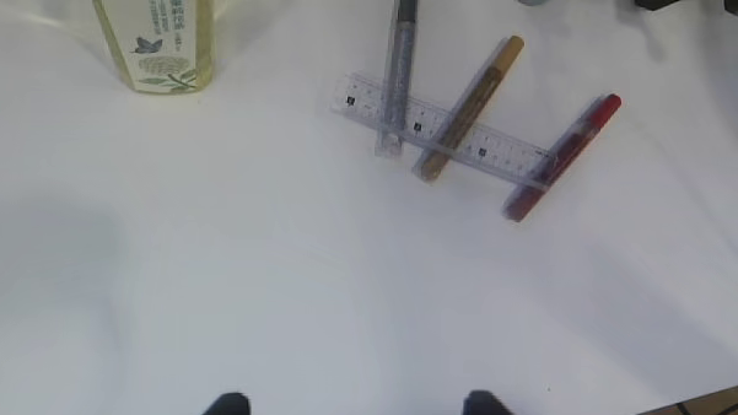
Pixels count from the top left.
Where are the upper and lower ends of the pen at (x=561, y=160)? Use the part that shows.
(x=616, y=94) and (x=510, y=220)
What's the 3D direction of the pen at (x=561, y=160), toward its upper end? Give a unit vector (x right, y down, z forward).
x=0.64, y=-0.69, z=0.34
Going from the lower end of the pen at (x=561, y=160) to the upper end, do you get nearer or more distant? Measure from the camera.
More distant
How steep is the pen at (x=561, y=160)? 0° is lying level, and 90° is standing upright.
1°
